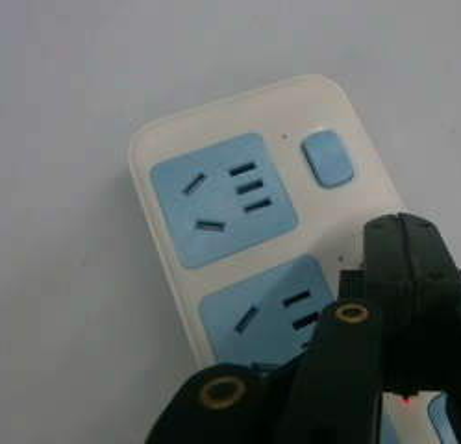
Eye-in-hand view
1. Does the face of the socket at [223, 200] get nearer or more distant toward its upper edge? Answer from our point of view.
more distant
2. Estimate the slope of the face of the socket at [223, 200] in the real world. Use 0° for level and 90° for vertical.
2°
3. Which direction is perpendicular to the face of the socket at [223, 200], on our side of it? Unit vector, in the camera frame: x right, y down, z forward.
x=-0.14, y=-0.29, z=-0.95
